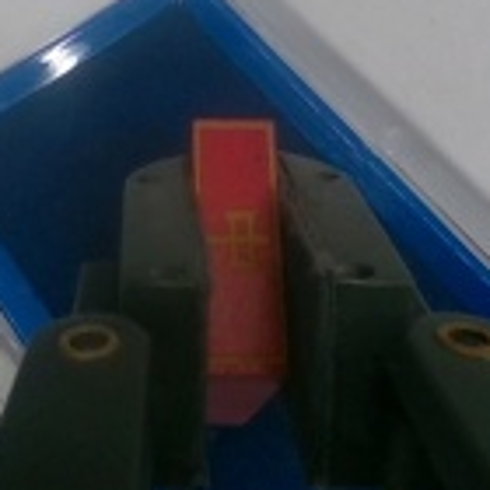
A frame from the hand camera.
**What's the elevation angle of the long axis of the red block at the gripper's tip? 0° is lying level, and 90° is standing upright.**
0°

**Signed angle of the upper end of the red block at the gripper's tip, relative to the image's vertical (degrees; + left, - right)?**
3

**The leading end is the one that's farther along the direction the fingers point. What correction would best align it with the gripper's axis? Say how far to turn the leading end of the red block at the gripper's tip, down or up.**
turn it down by 47°

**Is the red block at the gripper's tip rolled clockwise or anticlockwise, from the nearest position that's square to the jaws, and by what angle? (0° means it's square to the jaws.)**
anticlockwise by 1°

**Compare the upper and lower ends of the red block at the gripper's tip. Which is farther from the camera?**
upper

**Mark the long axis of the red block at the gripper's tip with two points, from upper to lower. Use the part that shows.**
(234,119) and (250,421)

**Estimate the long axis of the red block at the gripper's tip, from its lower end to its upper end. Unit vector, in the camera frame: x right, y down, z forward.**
(-0.05, -0.94, 0.34)

